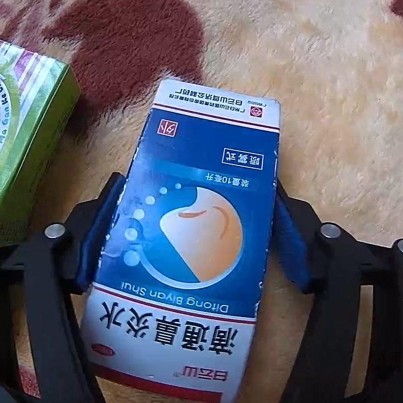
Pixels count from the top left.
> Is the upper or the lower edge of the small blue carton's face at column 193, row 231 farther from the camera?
the upper edge
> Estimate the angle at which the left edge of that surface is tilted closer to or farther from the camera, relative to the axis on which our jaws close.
1° closer to the camera
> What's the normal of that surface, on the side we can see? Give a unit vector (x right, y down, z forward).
(0.05, -0.30, -0.95)
